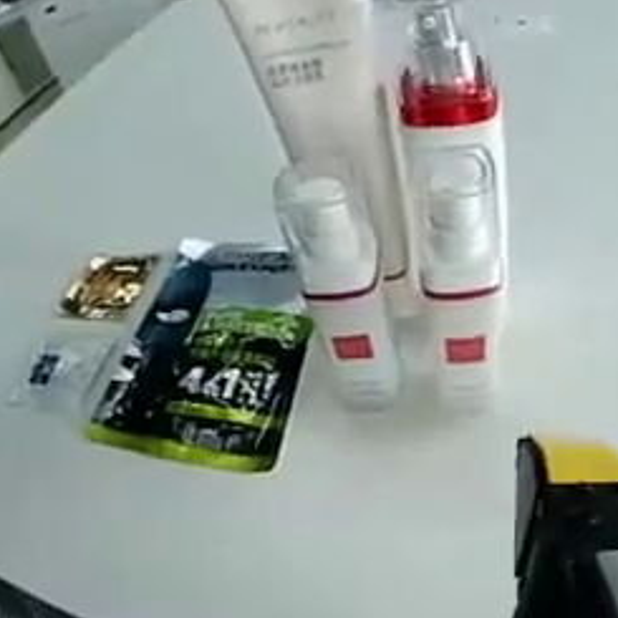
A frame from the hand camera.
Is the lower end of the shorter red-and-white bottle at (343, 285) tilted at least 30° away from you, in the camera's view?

yes

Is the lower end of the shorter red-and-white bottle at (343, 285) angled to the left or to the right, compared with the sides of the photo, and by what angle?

16° right

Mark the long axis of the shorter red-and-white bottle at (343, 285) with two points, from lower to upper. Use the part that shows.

(376, 409) and (306, 161)

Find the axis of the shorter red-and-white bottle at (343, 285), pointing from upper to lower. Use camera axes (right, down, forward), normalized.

(0.25, 0.73, 0.64)

